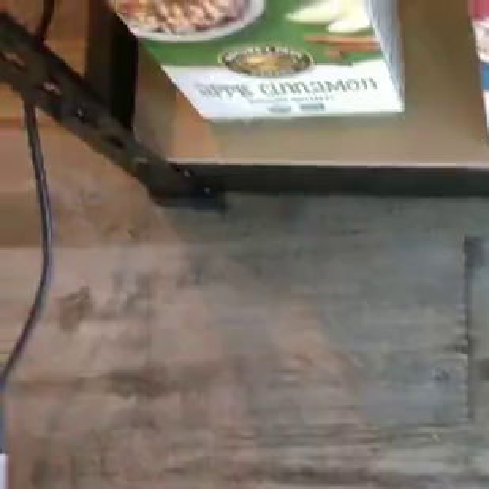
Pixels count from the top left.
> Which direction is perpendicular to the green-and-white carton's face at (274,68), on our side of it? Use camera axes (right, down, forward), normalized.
[-0.02, 0.96, -0.27]
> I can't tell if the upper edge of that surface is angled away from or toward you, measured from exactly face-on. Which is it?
toward
